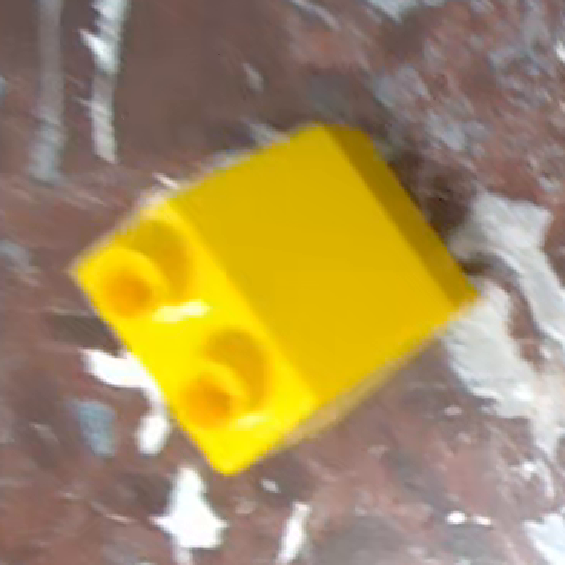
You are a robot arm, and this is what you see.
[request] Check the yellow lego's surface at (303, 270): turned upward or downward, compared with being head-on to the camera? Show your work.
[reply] Normal (right, down, forward): x=0.21, y=-0.35, z=-0.91
Result: Up.
